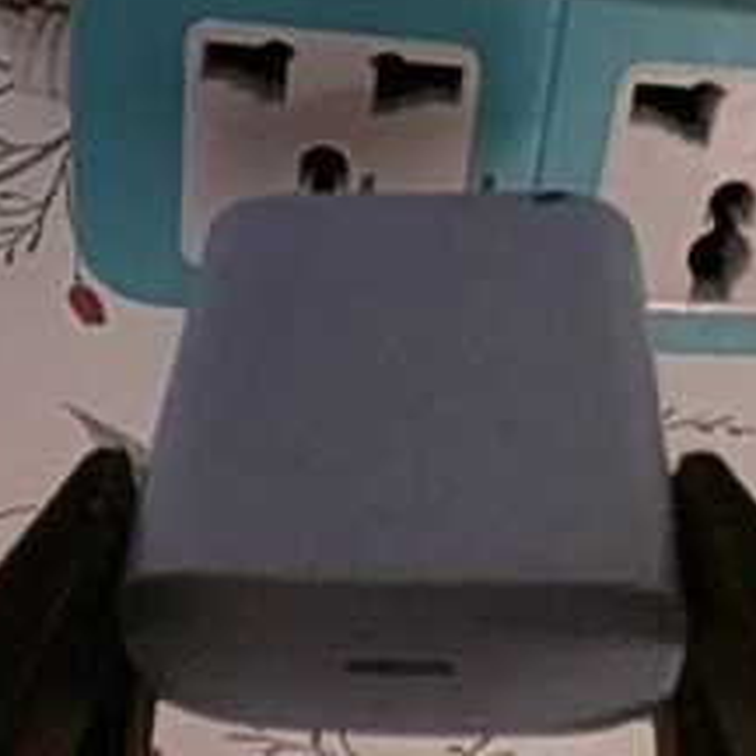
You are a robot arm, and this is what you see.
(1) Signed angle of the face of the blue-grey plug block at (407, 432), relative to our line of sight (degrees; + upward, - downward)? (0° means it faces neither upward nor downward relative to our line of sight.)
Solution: 37
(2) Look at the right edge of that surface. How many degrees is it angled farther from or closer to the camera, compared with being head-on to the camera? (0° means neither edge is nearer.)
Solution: 3 deg closer
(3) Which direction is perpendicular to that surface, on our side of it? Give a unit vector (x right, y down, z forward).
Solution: (-0.06, -0.63, -0.77)
